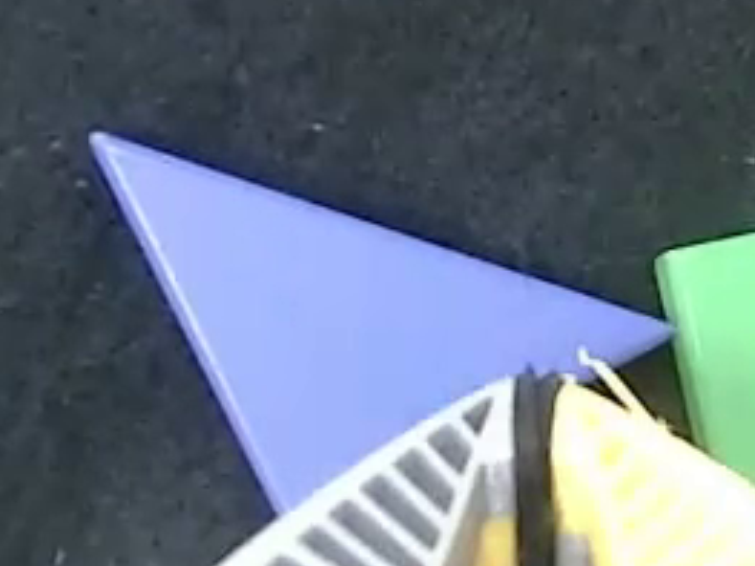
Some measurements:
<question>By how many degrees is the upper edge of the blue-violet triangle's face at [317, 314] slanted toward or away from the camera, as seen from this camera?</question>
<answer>Away by 4°.</answer>
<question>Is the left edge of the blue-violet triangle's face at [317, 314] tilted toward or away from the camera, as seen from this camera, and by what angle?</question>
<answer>Away by 4°.</answer>
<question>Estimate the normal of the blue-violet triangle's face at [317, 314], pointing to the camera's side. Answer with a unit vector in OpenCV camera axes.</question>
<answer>x=-0.03, y=-0.09, z=-1.00</answer>
